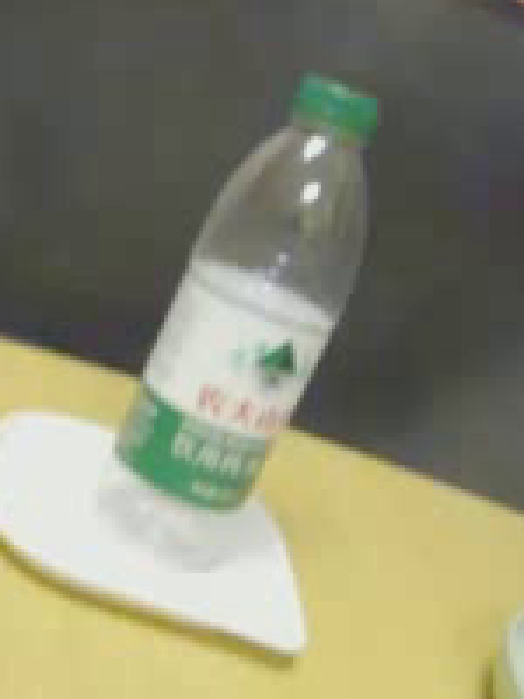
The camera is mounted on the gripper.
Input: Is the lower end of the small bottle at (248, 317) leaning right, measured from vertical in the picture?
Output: no
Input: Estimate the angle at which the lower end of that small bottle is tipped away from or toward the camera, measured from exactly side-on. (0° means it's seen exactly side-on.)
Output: 4° away from the camera
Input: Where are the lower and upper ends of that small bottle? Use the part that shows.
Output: (143, 549) and (337, 83)
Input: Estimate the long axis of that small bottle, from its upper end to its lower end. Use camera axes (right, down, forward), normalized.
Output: x=-0.38, y=0.92, z=0.10
